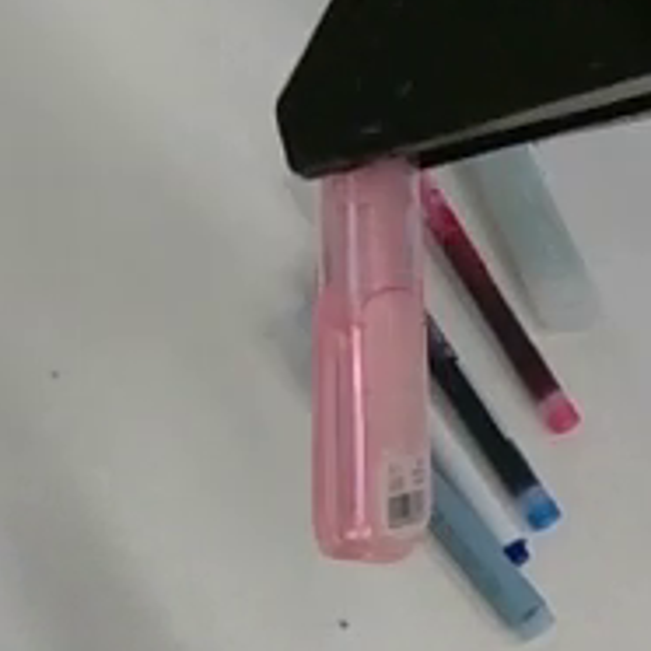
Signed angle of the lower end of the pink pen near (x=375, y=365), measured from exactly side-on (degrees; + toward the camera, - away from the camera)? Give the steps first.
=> Ends: lower (x=381, y=561); upper (x=369, y=161)
Axis, upper to lower (right, down, forward): (0.00, 0.96, -0.27)
Result: 14
